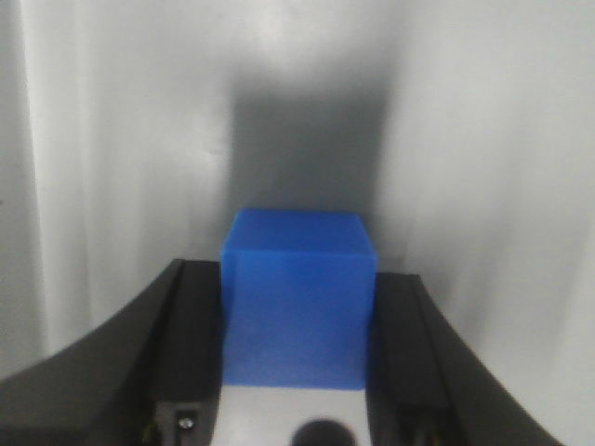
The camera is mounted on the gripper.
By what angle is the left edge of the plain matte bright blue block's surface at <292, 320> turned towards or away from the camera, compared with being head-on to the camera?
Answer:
towards the camera by 3 degrees
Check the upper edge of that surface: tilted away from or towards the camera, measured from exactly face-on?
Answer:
towards the camera
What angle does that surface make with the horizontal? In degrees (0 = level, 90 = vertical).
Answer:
9 degrees
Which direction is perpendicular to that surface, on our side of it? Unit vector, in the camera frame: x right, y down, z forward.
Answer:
(0.06, 0.14, -0.99)
